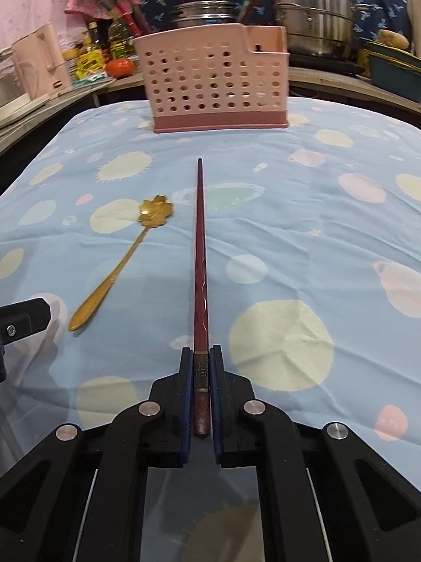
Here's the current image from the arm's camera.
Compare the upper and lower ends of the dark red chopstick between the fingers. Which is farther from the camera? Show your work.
Ends: lower (201,437); upper (199,158)
Axis, upper to lower (right, down, forward): [0.03, 0.76, -0.64]
Result: the upper end
